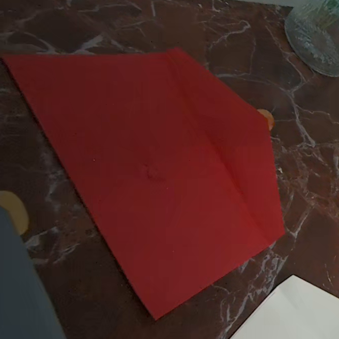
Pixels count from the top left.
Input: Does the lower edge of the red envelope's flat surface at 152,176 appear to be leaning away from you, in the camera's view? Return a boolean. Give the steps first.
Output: Normal (right, down, forward): [0.36, -0.44, -0.82]
Result: False
